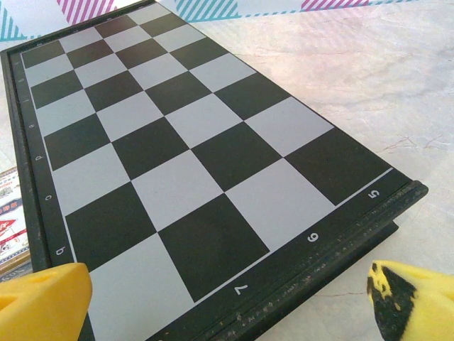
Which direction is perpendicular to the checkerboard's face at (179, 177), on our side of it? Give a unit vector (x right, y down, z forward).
(-0.12, -0.62, -0.77)
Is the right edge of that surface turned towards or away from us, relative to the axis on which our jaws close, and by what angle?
6° towards
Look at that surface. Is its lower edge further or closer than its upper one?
closer
